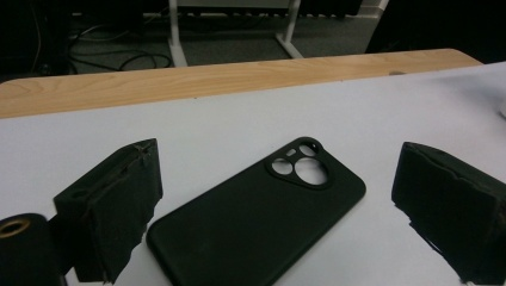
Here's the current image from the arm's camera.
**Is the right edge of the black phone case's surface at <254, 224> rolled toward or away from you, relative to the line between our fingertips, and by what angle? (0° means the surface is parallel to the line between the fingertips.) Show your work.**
Normal (right, down, forward): (0.15, -0.67, -0.72)
Line between the fingertips: (1.00, 0.00, 0.00)
Result: 9 degrees away.

